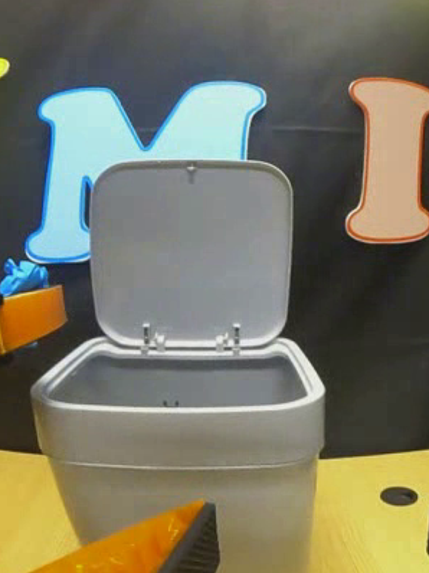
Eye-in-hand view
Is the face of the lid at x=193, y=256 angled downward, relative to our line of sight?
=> Yes.
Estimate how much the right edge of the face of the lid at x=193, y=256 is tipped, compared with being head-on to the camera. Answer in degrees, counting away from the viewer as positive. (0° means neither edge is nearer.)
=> -3
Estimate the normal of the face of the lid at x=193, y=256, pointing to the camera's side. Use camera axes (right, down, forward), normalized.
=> (-0.01, 0.23, -0.97)
